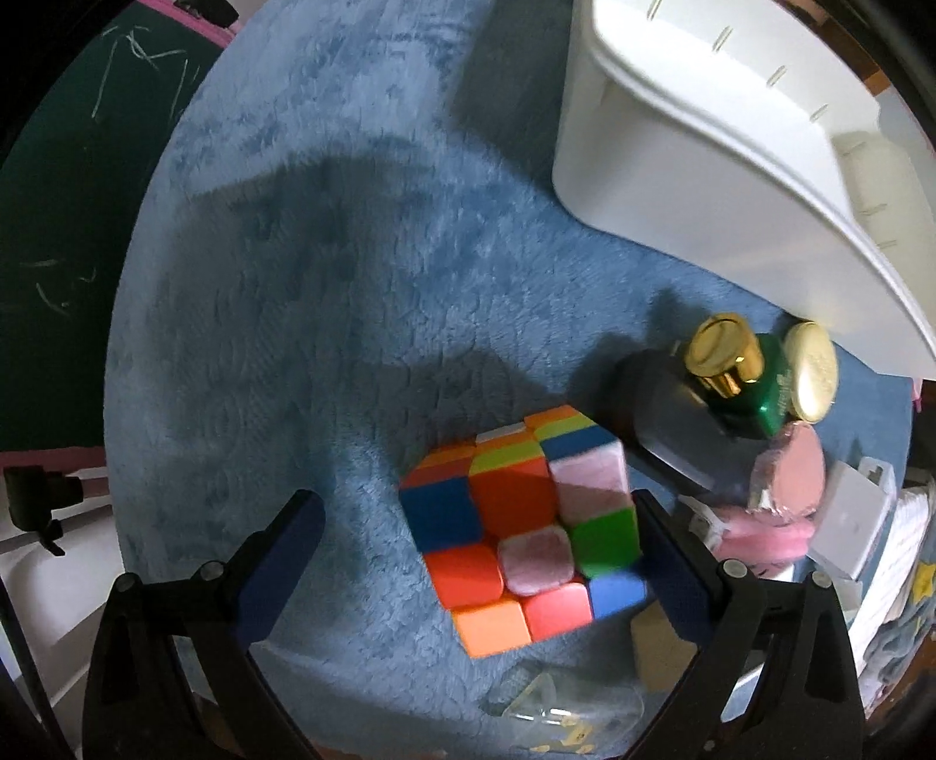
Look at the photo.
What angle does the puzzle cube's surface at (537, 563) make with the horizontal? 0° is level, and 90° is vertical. 5 degrees.
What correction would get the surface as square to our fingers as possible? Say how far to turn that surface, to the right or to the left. Turn it 3 degrees right.
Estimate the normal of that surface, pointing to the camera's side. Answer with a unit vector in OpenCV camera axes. (-0.05, -0.06, -1.00)
